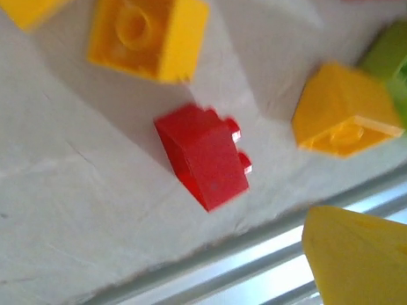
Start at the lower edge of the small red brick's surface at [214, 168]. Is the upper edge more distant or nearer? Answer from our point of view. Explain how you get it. Normal (right, down, forward): [0.41, 0.38, -0.83]
Result: Nearer.
